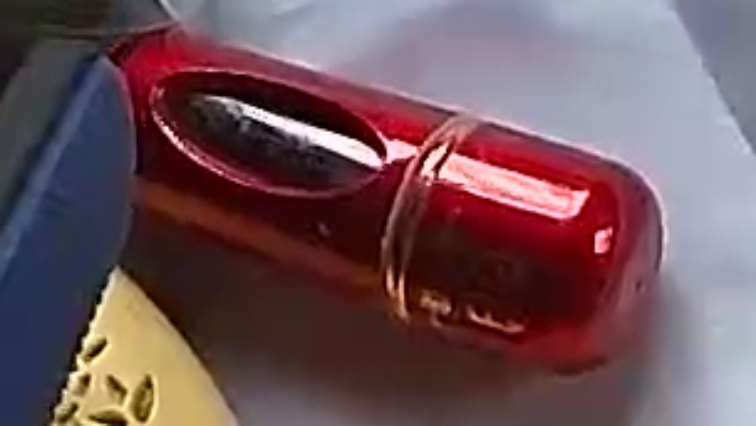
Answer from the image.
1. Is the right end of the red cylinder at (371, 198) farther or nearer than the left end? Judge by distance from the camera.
Nearer.
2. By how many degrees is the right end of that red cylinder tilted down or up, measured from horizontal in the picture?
21 degrees down.
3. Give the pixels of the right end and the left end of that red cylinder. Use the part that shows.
(647, 295) and (100, 87)
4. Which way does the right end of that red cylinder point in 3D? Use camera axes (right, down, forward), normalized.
x=0.85, y=0.33, z=-0.41
